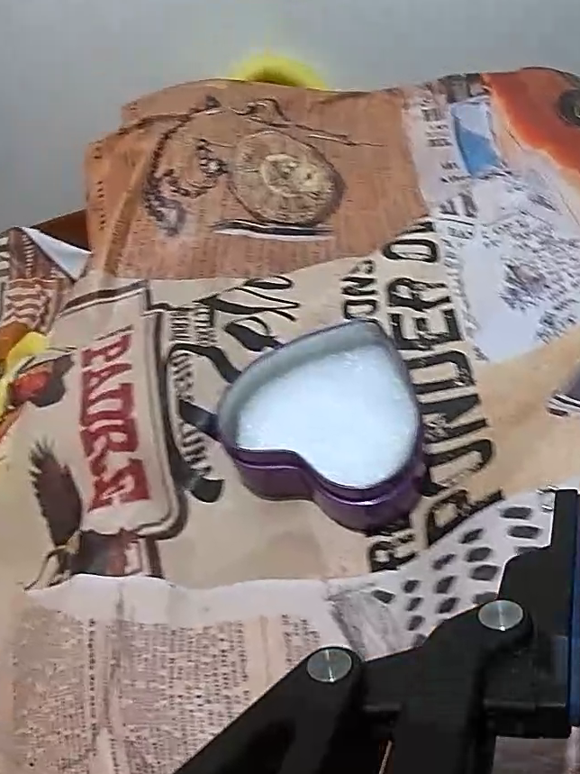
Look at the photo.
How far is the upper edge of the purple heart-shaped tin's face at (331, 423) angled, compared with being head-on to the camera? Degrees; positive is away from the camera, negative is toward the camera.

41

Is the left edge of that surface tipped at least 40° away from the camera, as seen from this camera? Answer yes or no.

no

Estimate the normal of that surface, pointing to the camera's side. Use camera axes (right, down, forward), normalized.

x=-0.26, y=-0.69, z=-0.67

